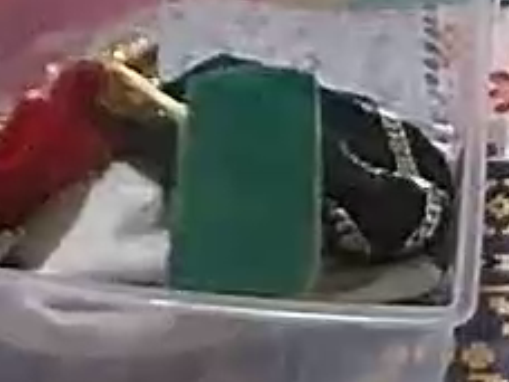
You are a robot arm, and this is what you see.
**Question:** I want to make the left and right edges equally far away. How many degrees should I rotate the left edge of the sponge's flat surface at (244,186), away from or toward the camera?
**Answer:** turn it 6 degrees toward the camera

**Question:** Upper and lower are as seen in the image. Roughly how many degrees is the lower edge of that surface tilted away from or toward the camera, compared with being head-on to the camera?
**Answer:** 8 degrees toward the camera

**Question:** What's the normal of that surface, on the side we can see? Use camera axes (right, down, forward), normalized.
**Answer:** (-0.09, -0.13, -0.99)

